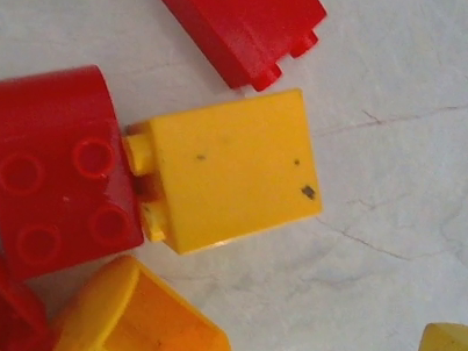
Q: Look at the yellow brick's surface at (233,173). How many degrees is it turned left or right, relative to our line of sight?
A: right by 23 deg
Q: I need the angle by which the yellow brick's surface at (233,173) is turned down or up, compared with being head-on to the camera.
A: down by 3 deg
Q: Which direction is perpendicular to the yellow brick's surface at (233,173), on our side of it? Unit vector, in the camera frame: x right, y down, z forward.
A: [0.38, 0.05, -0.92]
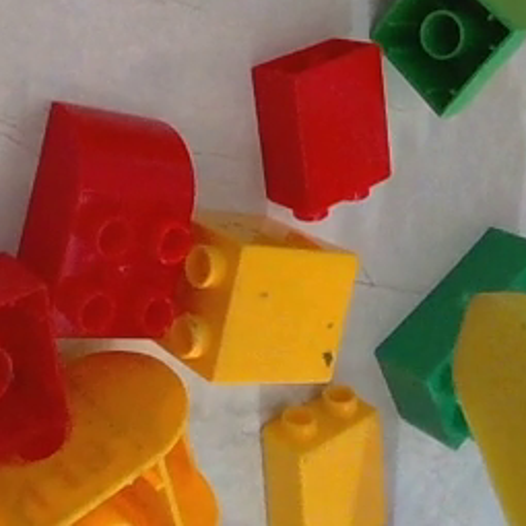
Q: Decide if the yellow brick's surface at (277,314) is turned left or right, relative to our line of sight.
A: right
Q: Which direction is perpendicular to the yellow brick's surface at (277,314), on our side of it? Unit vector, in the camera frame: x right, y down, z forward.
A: [0.66, 0.31, -0.68]
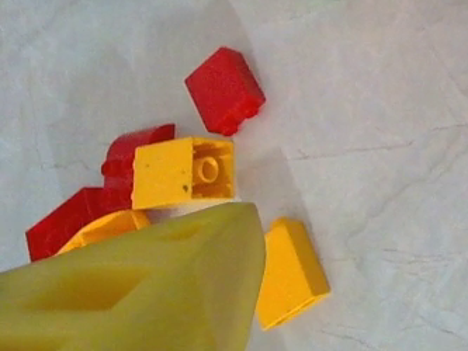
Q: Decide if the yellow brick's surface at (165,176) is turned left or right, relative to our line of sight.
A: left
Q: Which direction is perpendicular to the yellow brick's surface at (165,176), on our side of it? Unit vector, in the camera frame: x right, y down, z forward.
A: [-0.64, -0.06, -0.76]
